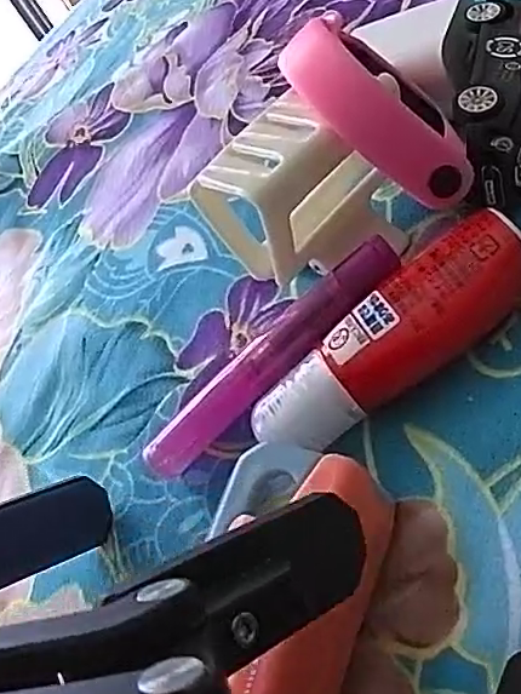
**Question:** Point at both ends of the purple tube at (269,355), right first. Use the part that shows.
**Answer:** (392,245) and (154,472)

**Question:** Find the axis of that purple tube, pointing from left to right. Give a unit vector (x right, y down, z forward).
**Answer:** x=0.74, y=-0.66, z=-0.15

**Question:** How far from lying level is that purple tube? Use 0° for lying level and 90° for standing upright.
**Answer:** 0°.

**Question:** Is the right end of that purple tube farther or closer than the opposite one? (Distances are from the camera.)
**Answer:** Closer.

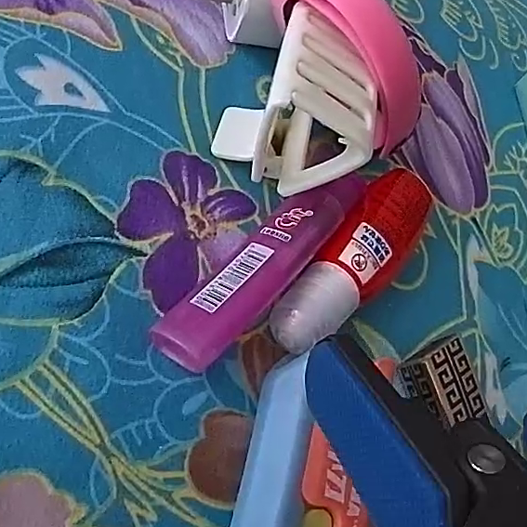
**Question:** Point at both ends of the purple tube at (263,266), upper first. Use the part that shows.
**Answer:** (351,167) and (169,361)

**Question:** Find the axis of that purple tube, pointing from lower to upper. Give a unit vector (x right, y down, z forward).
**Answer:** x=0.60, y=-0.63, z=0.50

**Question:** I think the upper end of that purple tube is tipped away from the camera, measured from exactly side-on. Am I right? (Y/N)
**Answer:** Y

